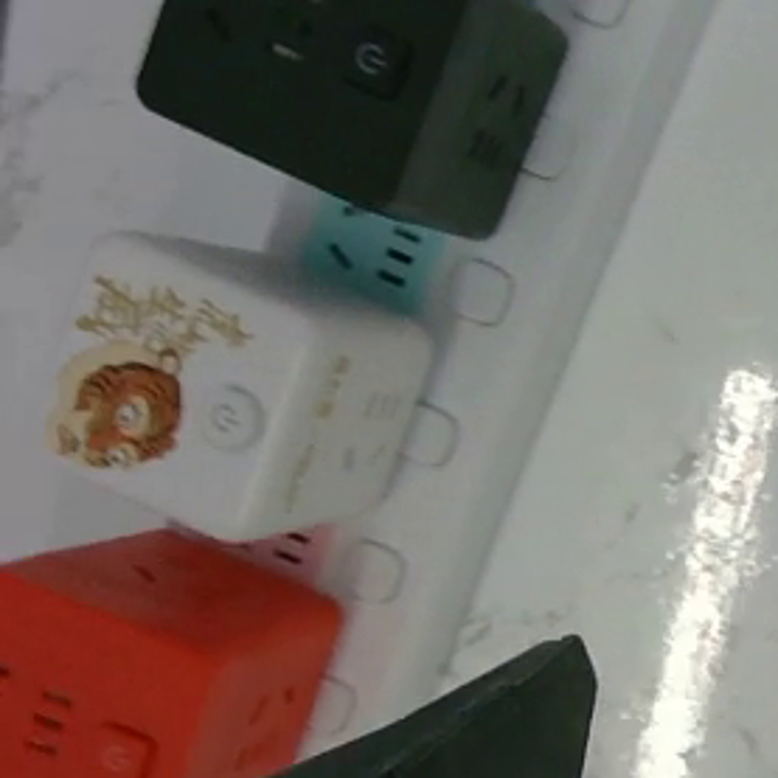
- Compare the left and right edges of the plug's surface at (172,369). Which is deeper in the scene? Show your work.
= Normal (right, down, forward): x=-0.44, y=0.02, z=-0.90
Result: The left edge
